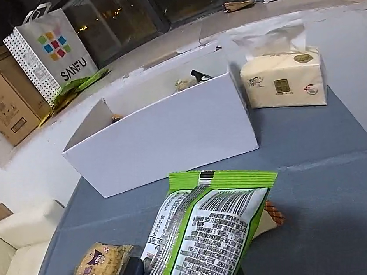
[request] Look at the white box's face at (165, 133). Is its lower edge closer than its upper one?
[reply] No.
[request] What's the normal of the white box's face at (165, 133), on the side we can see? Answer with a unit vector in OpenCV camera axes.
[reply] x=-0.06, y=0.57, z=-0.82
